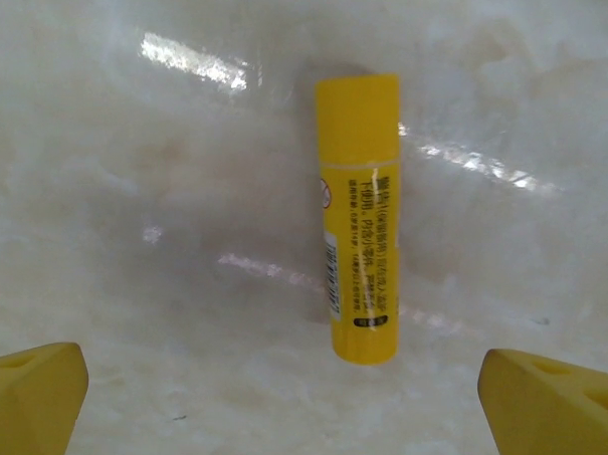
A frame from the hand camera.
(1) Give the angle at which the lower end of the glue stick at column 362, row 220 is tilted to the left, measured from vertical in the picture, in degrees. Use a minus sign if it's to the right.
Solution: -3
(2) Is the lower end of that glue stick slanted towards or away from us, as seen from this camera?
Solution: Away from us.
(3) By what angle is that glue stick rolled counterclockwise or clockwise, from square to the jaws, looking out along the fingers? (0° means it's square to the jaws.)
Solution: Counterclockwise by 7 degrees.
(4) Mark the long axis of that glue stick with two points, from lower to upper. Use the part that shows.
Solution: column 369, row 365 and column 354, row 76
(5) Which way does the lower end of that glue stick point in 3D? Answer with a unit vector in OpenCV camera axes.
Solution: (0.09, 0.94, 0.32)
